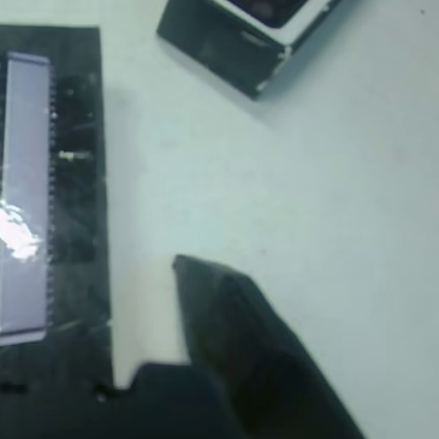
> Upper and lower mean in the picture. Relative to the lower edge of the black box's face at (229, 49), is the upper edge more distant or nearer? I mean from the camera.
nearer
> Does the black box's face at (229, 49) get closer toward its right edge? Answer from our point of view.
yes
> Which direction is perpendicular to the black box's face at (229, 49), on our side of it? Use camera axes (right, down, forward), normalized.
(-0.49, 0.64, -0.58)
